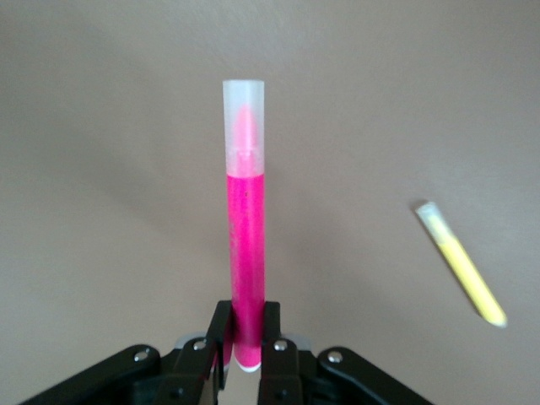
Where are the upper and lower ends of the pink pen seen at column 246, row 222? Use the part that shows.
column 244, row 80 and column 250, row 371
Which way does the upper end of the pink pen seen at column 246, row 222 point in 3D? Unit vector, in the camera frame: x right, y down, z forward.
(0.00, -0.98, -0.22)
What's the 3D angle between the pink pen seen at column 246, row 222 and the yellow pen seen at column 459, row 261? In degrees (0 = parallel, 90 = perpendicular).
35 deg
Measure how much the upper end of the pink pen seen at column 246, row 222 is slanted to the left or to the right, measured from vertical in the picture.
1 deg left
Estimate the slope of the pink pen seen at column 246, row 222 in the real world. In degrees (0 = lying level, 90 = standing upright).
0 deg
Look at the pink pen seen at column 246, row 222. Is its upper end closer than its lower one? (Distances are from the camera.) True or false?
true
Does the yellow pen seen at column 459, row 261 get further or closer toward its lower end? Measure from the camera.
further
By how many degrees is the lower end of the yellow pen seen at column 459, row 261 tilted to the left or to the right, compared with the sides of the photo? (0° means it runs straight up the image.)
32 deg right
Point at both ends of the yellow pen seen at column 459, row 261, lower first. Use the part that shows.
column 500, row 328 and column 424, row 204
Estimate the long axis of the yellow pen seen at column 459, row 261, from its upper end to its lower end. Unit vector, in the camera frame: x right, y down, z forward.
(0.57, 0.81, 0.14)
